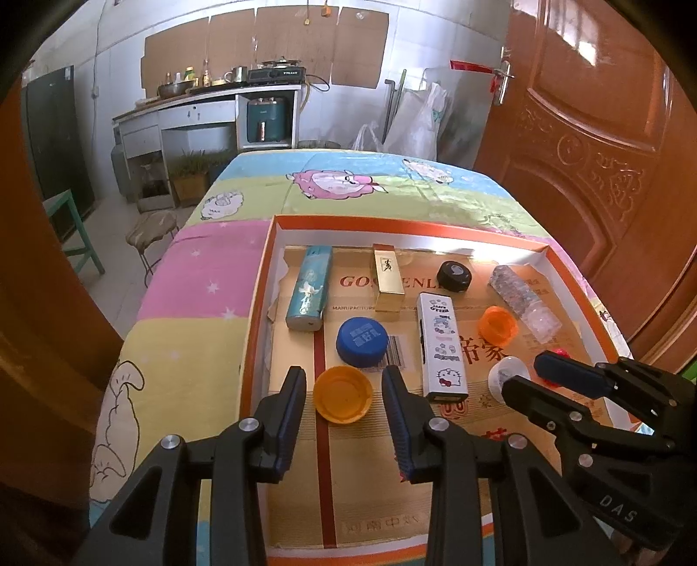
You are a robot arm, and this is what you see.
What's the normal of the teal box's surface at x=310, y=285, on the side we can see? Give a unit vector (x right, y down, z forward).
x=-0.03, y=-0.76, z=-0.65

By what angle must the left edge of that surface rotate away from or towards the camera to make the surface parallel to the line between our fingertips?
turn it towards the camera by 3 deg

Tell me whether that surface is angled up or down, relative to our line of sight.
up

